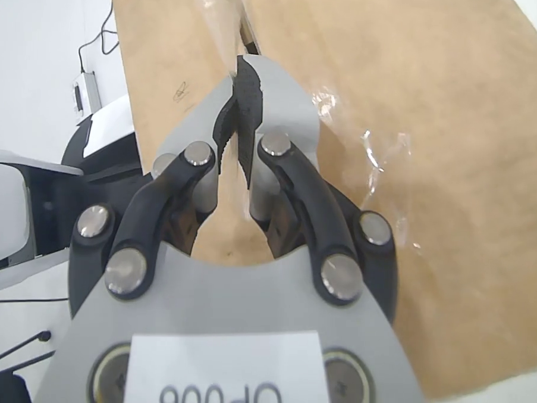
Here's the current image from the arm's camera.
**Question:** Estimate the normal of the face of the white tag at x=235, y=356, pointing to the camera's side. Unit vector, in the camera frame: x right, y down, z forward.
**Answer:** [0.10, -0.46, -0.88]

